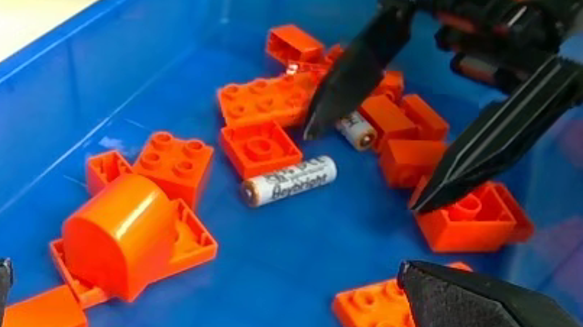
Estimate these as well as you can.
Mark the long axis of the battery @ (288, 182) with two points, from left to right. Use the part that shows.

(242, 196) and (335, 167)

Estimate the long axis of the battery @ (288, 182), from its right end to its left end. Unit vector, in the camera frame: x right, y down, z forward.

[-0.78, 0.23, -0.58]

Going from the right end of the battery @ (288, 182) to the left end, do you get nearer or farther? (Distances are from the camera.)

nearer

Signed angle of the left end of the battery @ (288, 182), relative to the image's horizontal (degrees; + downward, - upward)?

18

